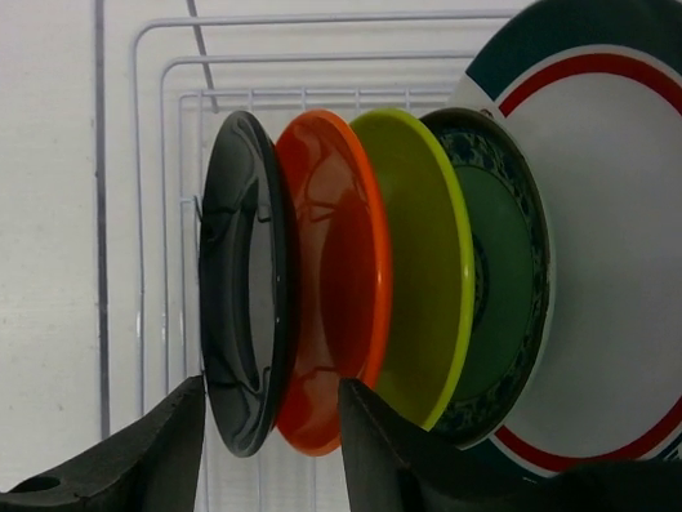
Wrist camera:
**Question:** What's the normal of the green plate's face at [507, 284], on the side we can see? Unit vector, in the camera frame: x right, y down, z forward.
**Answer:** (-0.89, -0.04, -0.46)

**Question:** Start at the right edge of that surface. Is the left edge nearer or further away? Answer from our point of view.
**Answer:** Further away

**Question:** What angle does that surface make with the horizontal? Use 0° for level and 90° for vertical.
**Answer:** 70 degrees

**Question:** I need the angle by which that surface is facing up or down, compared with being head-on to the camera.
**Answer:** 2 degrees up

